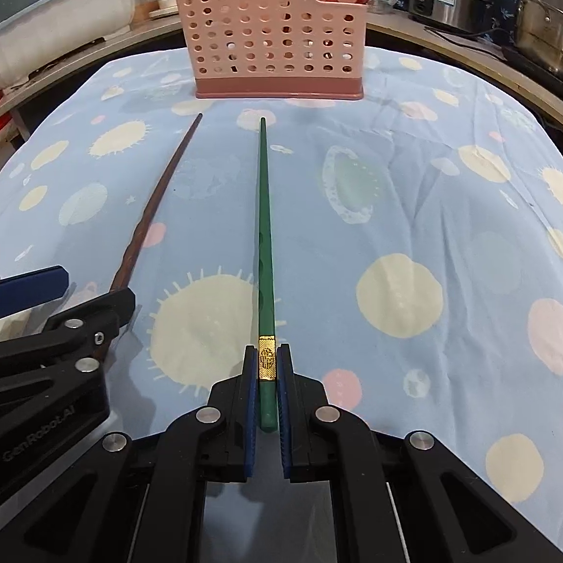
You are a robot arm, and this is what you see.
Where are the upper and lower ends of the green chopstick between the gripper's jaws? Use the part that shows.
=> (x=262, y=117) and (x=268, y=431)
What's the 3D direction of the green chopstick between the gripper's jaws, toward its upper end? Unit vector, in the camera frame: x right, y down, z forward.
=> (-0.04, -0.82, 0.57)
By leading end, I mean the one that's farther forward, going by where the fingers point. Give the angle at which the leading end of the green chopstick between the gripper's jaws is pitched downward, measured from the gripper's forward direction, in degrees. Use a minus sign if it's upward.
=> -40
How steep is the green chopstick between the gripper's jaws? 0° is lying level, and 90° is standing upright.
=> 3 degrees
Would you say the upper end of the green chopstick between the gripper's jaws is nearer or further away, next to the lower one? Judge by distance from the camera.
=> Further away
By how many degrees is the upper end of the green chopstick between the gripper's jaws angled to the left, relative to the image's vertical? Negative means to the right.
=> 1
